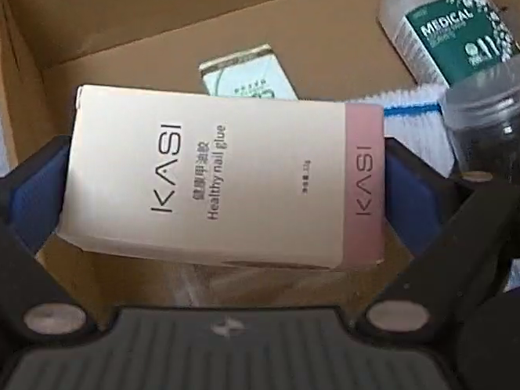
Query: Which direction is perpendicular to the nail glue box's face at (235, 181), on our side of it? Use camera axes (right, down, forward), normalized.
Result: (0.04, -0.18, -0.98)
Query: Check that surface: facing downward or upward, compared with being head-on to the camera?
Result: Up
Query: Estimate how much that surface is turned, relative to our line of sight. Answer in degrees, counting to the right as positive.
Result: 0
